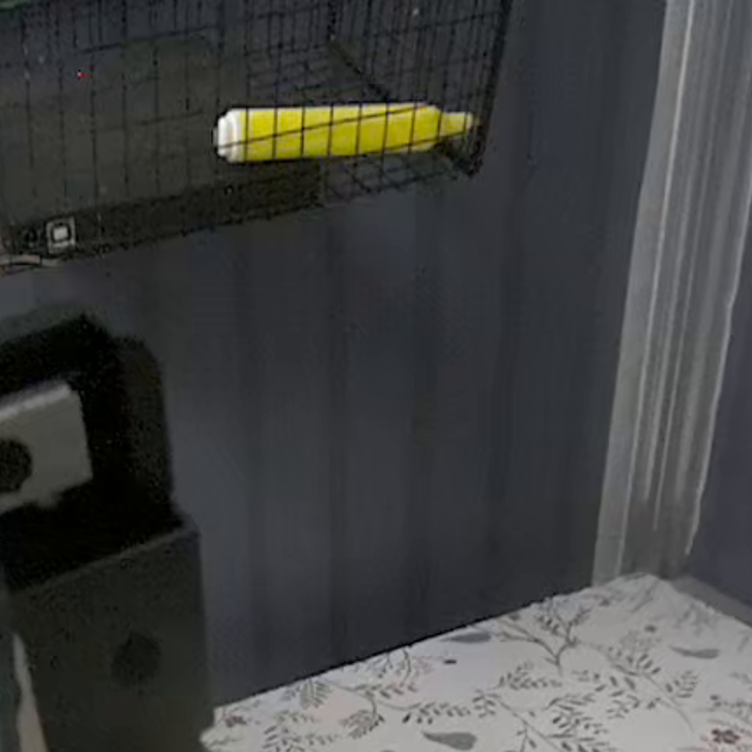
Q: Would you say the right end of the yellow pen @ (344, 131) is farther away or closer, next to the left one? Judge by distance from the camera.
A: Farther away
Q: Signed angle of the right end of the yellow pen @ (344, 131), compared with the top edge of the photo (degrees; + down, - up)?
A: -3
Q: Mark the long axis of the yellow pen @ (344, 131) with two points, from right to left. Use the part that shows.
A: (476, 124) and (215, 137)
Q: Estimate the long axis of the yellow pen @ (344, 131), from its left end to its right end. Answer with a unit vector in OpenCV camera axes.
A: [0.87, -0.04, 0.50]
